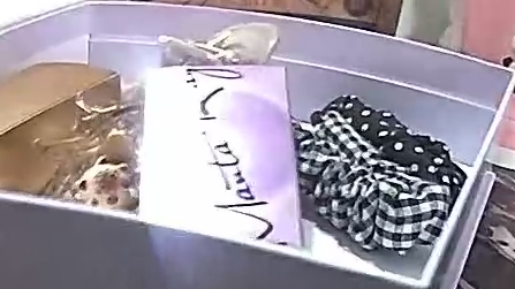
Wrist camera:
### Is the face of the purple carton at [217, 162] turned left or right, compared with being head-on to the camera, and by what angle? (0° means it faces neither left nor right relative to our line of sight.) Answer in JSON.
{"direction": "right", "degrees": 4}

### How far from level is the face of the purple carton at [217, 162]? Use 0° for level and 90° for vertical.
25 degrees

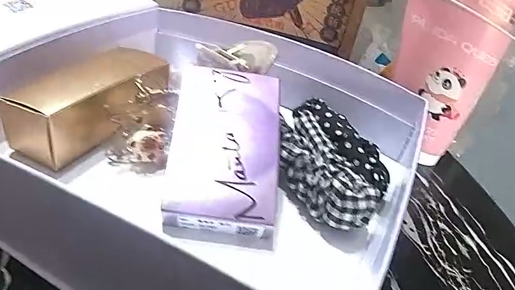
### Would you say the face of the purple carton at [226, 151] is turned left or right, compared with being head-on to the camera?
right

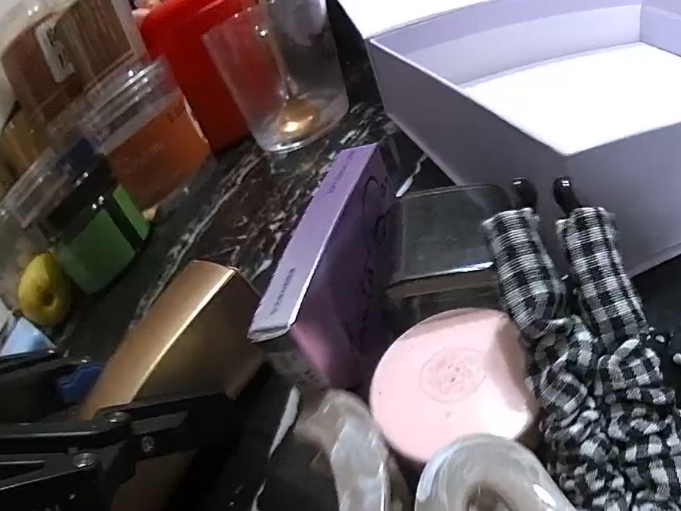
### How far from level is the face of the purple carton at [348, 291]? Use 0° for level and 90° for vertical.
84 degrees

